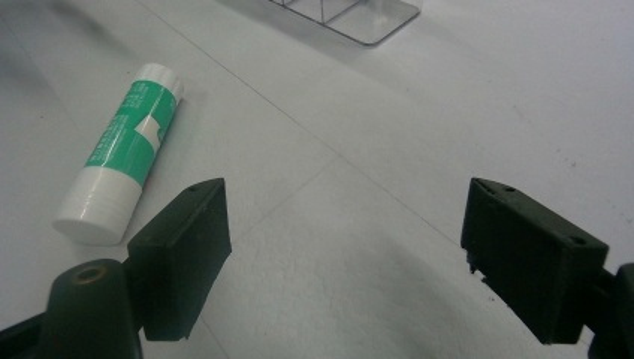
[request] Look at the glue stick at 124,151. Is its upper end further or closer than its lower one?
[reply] further
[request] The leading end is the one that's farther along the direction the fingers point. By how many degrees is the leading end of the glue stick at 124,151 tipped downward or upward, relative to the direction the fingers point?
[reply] 38 degrees up
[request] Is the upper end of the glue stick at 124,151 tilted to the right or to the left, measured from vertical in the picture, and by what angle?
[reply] 27 degrees right
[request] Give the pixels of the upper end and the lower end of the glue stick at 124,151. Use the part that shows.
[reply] 168,68 and 78,241
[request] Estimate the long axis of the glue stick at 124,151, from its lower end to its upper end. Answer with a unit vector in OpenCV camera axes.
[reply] [0.08, -0.83, 0.55]
